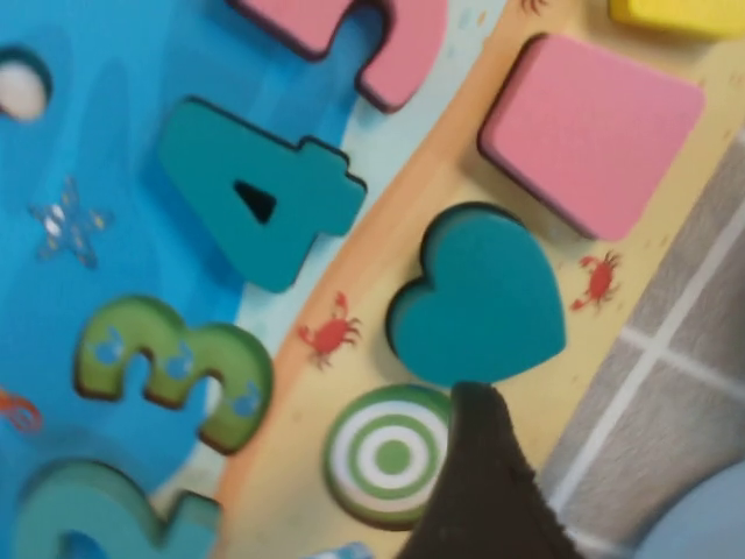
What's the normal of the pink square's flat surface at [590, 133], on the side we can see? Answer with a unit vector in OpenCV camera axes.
[0.07, 0.22, -0.97]
